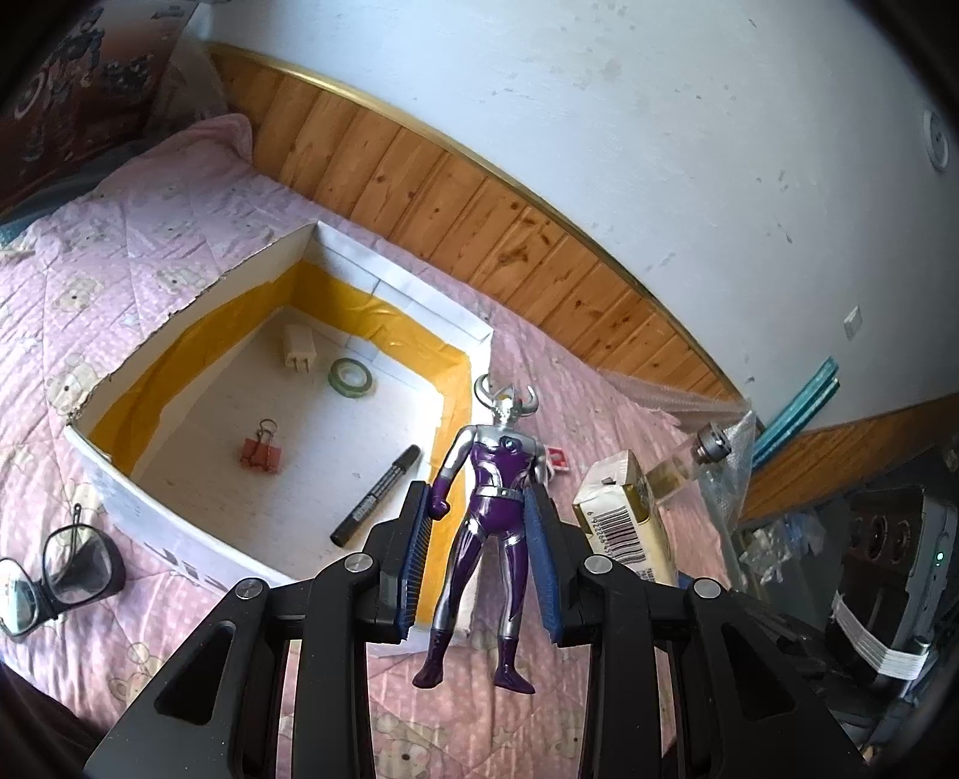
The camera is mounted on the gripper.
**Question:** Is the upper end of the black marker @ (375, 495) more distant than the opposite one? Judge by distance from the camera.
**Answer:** yes

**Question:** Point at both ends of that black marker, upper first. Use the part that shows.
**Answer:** (417, 446) and (334, 544)

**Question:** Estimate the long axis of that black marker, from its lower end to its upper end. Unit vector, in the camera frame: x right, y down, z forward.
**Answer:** x=0.34, y=-0.42, z=0.84

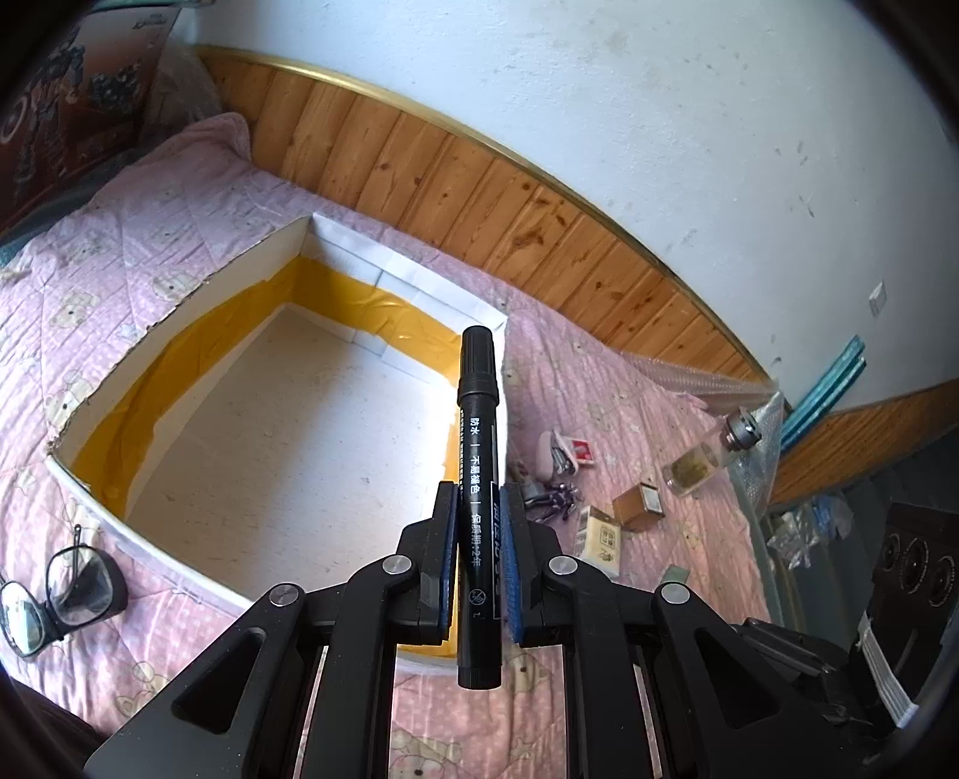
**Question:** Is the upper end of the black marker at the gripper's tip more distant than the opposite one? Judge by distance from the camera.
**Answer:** yes

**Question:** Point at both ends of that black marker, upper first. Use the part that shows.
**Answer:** (479, 326) and (478, 689)

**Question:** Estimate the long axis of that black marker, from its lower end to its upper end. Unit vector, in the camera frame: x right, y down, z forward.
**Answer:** x=0.00, y=-0.86, z=0.51

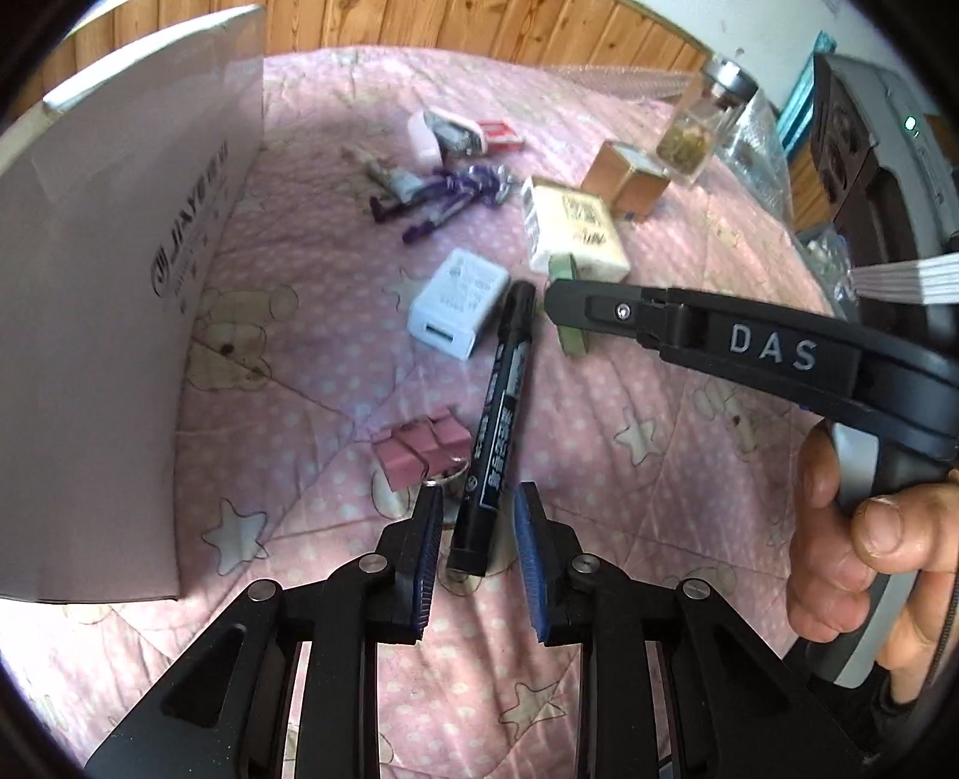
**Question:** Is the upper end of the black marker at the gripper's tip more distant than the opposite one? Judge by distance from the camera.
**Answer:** yes

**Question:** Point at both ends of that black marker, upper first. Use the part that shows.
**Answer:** (524, 280) and (463, 574)

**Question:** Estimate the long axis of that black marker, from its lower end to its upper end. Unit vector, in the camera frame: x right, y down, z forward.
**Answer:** x=0.20, y=-0.84, z=0.50

